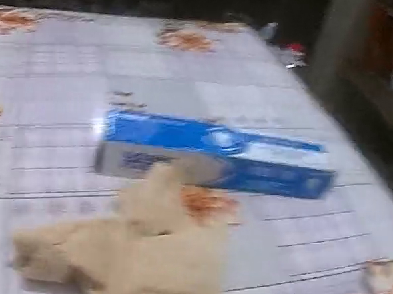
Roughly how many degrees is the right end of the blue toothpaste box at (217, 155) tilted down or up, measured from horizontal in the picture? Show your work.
Ends: right (333, 179); left (101, 133)
Result: 11° down
